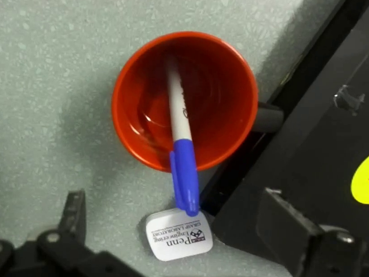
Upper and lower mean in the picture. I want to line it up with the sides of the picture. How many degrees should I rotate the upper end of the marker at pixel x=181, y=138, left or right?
Turn it right by 6 deg
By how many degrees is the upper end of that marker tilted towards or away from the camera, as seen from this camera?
Away from the camera by 34 deg
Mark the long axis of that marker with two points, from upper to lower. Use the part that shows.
x=172, y=57 and x=189, y=216
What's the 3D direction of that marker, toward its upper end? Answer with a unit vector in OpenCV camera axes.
[-0.10, -0.84, 0.53]
